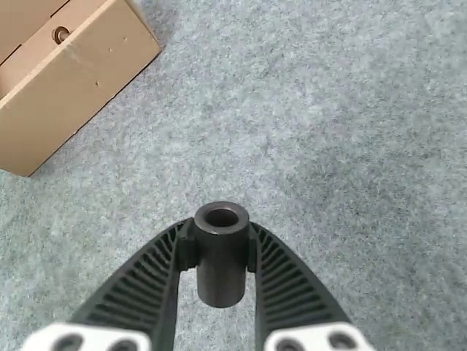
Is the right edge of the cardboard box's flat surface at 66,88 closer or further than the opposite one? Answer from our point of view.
Further
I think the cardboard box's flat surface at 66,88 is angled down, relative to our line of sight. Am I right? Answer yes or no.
Yes
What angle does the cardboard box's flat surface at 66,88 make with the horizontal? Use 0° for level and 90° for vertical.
90 degrees
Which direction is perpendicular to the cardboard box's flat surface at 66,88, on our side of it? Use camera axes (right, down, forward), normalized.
x=0.59, y=0.65, z=-0.47
